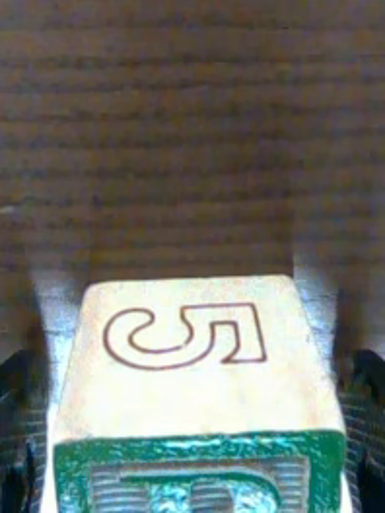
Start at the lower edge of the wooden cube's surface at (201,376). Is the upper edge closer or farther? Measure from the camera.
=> farther
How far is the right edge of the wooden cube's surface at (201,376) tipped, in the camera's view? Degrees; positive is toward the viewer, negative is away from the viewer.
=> 2
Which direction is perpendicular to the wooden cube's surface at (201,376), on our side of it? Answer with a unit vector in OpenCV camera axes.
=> (-0.03, -0.86, -0.51)
